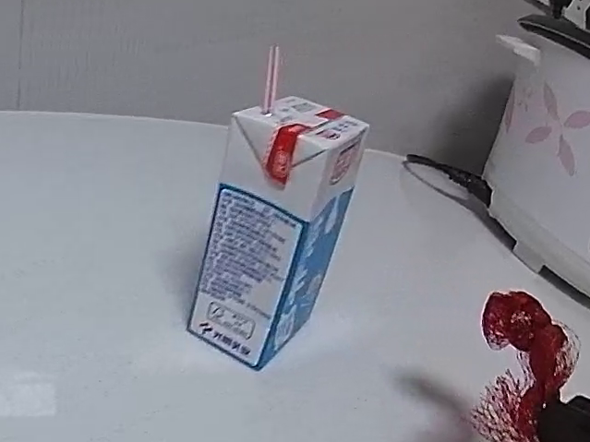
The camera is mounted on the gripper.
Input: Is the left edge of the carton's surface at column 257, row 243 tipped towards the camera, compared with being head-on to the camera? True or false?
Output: false
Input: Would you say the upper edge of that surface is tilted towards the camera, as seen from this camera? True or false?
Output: true
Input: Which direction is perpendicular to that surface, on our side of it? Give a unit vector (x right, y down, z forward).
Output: x=-0.37, y=0.29, z=-0.88
